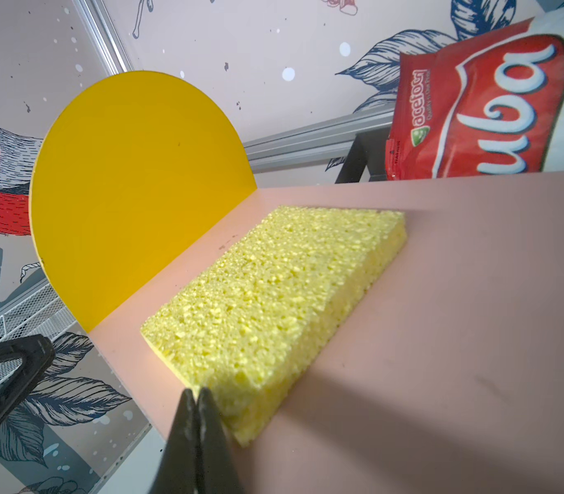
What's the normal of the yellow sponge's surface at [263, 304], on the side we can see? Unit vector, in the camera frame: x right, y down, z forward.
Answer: [-0.25, -0.80, -0.54]
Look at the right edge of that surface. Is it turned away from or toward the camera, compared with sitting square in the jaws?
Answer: toward
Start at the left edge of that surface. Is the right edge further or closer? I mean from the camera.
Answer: closer
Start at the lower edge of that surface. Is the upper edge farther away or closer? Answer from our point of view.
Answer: farther away
